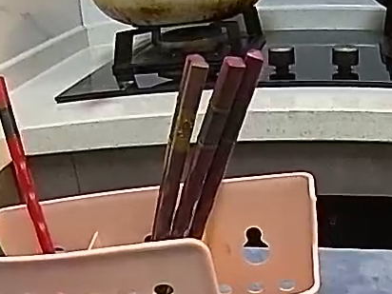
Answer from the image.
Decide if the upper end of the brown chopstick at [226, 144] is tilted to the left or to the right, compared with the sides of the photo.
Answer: to the right
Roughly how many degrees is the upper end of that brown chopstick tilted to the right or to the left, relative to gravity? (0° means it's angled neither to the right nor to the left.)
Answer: to the right by 23 degrees
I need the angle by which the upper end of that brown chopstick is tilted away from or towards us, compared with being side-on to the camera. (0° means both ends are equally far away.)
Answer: towards us by 35 degrees
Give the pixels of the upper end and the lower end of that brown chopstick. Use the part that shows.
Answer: [261, 52] and [192, 238]
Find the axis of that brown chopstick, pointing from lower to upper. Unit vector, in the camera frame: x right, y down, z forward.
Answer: [0.24, -0.78, -0.57]
